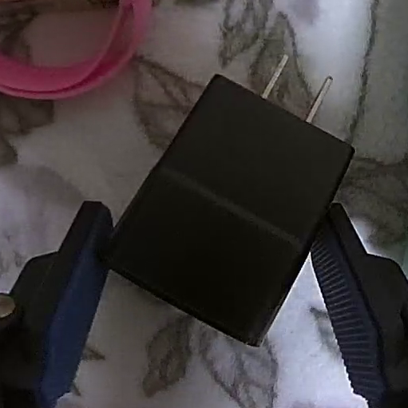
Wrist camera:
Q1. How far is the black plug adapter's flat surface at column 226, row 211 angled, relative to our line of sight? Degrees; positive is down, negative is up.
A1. -5

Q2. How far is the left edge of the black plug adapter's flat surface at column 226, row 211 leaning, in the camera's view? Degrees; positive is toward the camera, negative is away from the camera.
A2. 3

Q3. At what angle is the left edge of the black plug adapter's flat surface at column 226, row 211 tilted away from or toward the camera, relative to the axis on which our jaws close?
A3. 1° toward

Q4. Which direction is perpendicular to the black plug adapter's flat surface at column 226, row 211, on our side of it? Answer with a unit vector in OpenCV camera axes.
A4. [0.02, -0.10, -1.00]

